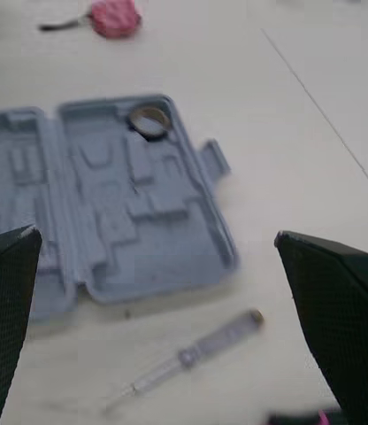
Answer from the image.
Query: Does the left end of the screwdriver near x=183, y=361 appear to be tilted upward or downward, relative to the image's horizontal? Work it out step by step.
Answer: Ends: left x=102, y=407; right x=262, y=315
Result: Downward.
